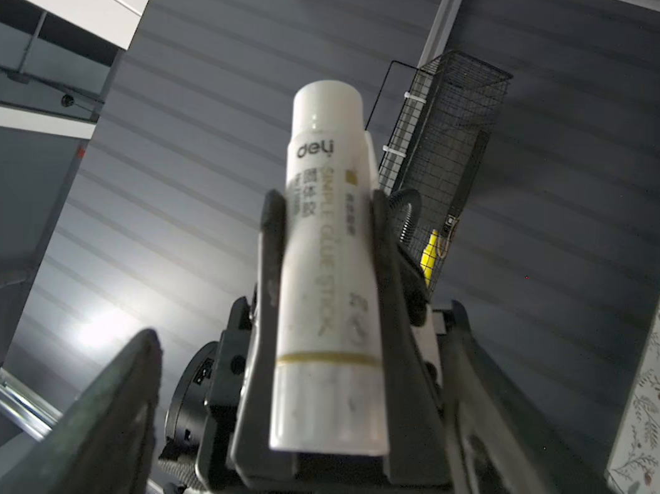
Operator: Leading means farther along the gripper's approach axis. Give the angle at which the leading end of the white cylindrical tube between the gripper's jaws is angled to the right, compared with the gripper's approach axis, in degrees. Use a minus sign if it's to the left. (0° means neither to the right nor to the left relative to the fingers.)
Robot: 4
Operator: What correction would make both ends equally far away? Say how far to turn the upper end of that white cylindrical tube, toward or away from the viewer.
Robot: turn it 23° toward the viewer
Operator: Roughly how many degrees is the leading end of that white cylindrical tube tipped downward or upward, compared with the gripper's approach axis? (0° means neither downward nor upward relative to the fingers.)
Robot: 26° up
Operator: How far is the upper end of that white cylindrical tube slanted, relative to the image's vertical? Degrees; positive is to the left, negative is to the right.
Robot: -1
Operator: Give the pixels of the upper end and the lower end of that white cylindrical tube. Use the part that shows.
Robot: column 330, row 80 and column 325, row 453
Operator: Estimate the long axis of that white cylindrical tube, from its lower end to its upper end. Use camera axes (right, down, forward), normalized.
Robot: (0.02, -0.94, 0.35)
